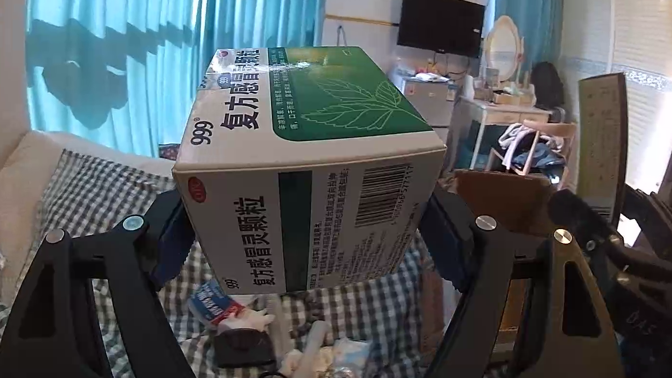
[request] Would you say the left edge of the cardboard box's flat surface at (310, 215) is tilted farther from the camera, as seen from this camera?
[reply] no
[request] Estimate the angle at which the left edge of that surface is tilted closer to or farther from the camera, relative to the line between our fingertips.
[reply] closer to the camera by 7°
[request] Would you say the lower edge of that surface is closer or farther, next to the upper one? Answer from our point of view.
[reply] farther
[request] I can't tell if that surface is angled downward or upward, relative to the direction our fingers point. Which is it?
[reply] downward
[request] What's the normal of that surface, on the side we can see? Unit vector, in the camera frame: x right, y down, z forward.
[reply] [0.21, 0.71, -0.67]
